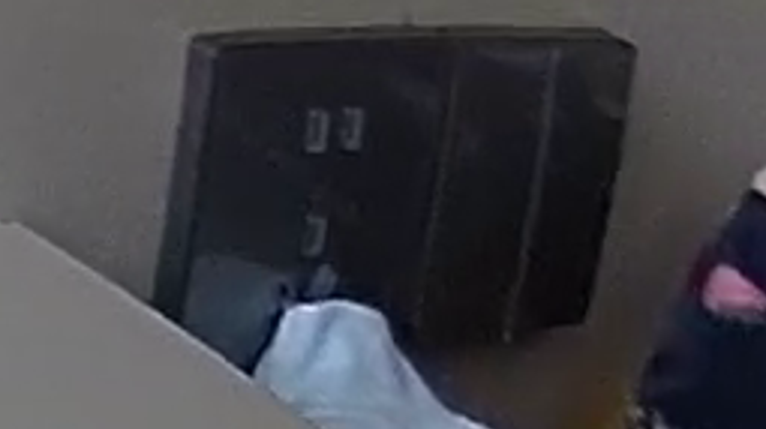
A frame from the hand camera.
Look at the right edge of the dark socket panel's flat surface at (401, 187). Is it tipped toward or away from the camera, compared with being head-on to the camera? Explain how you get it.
Normal (right, down, forward): x=0.73, y=0.38, z=-0.57
Result: Away from the camera

